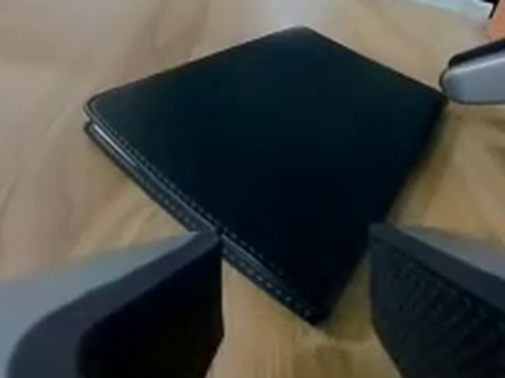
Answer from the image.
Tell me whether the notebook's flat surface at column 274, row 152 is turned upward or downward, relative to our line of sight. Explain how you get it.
Normal (right, down, forward): [0.18, -0.66, -0.73]
Result: up
